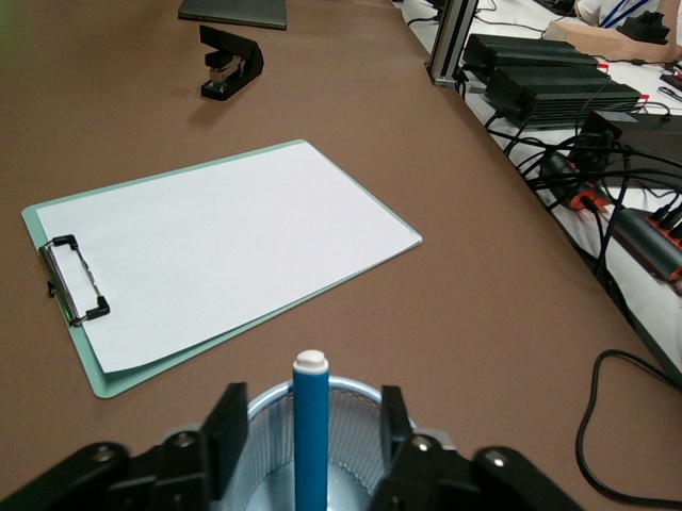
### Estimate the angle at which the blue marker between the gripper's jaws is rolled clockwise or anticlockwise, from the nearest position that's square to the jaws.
Clockwise by 1 degree

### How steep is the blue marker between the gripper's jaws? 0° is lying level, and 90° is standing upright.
54 degrees

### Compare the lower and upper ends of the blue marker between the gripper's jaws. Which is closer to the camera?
Upper

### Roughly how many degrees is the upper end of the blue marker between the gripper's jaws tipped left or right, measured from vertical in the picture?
0 degrees

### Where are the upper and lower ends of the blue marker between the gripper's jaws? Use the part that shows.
(311, 350) and (311, 510)

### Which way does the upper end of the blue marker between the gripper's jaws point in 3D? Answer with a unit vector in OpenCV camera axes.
[0.01, -0.99, -0.15]

